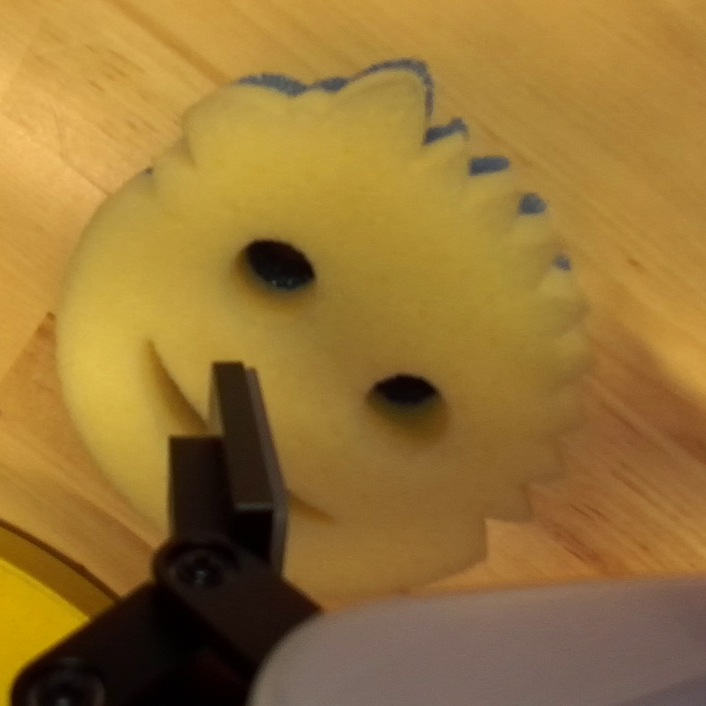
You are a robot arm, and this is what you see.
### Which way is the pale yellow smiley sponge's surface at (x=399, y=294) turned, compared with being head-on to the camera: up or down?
Down

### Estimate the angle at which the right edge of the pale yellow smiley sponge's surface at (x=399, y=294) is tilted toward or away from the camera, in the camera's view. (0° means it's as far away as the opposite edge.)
Toward the camera by 4 degrees

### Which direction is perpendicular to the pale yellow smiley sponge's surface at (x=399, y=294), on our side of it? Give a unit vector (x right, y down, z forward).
(-0.12, 0.39, -0.91)

